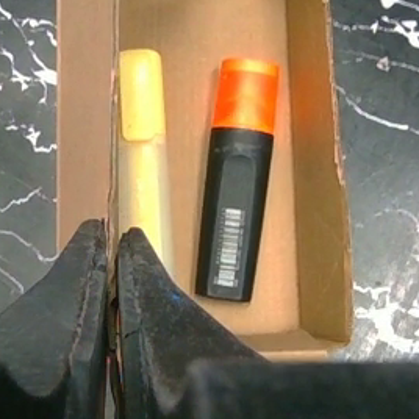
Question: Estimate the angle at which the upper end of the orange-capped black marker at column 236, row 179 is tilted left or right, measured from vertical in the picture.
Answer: 6° right

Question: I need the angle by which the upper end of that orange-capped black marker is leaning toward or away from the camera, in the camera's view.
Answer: 6° away from the camera

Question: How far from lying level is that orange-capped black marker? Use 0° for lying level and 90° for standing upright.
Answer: 5°

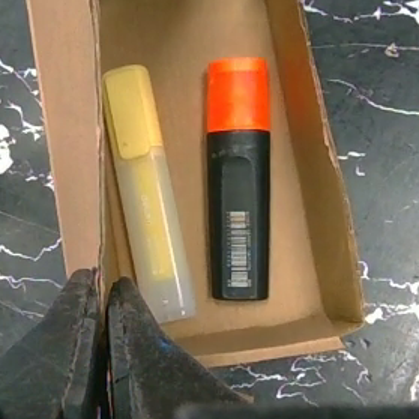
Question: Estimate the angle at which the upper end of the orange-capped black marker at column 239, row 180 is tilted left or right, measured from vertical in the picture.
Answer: 1° right

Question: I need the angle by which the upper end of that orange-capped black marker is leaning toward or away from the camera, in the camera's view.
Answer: 4° away from the camera

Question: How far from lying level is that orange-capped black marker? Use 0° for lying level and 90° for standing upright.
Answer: 5°

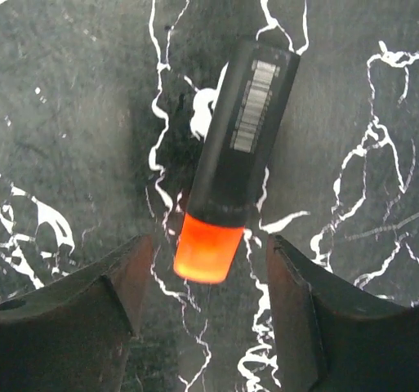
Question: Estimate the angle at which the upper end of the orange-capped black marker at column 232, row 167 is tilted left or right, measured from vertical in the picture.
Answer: 17° right

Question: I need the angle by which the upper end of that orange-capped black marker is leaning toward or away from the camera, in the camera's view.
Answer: 22° toward the camera

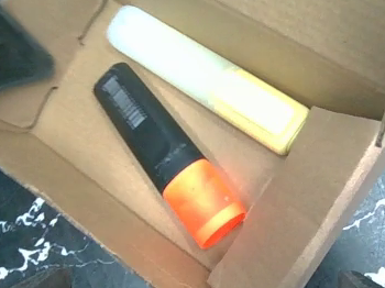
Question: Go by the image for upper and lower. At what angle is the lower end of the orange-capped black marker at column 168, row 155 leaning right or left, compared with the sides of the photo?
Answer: 36° right

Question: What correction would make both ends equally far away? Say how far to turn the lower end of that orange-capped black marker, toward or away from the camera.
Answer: Turn it 34° away from the camera

